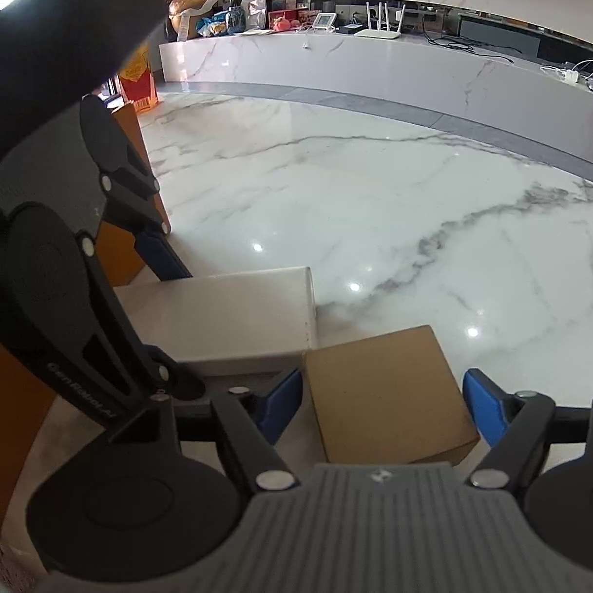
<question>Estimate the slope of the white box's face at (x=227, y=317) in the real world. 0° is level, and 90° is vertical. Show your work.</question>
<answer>Normal (right, down, forward): [-0.14, -0.63, -0.76]
Up: [-0.13, -0.65, -0.75]
Result: 1°</answer>
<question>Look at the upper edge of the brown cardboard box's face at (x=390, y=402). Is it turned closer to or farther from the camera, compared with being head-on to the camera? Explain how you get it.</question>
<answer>Normal (right, down, forward): [-0.16, -0.59, -0.80]
Result: farther from the camera</answer>
